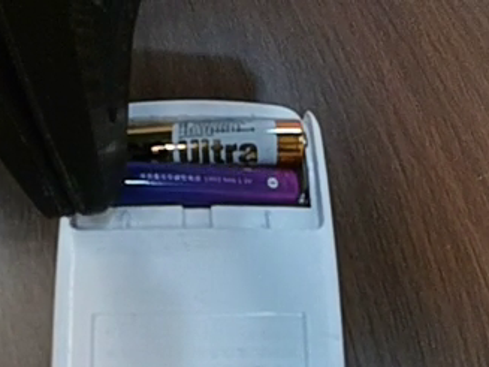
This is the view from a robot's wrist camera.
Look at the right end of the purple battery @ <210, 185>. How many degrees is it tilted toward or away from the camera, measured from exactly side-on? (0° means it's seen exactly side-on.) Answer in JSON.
{"direction": "away", "degrees": 6}

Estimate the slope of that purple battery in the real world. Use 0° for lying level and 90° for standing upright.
3°

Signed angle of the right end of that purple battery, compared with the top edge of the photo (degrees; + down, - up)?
1

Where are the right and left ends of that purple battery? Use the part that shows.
<301, 189> and <118, 185>

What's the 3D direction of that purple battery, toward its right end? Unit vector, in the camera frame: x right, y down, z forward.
(0.99, 0.03, 0.17)

